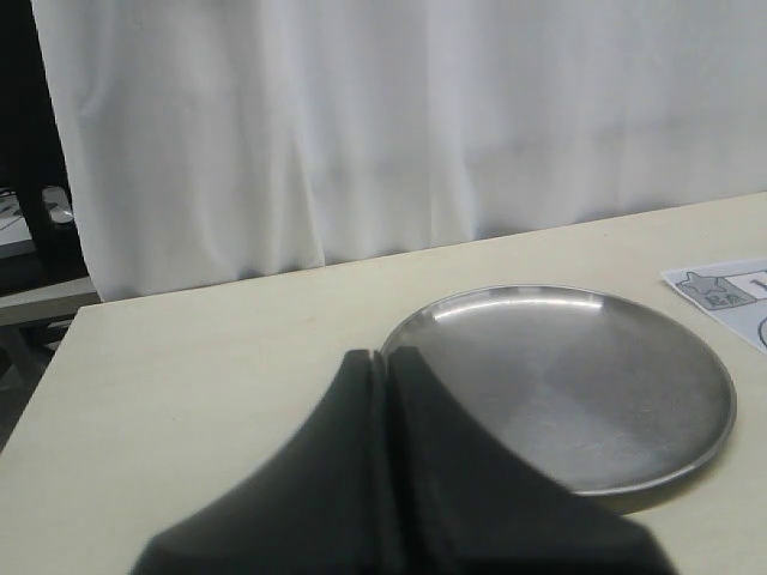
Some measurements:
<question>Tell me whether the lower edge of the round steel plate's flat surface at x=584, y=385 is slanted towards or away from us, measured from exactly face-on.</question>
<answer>Towards</answer>
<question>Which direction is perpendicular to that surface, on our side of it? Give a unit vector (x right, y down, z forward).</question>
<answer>x=-0.08, y=-0.88, z=-0.46</answer>
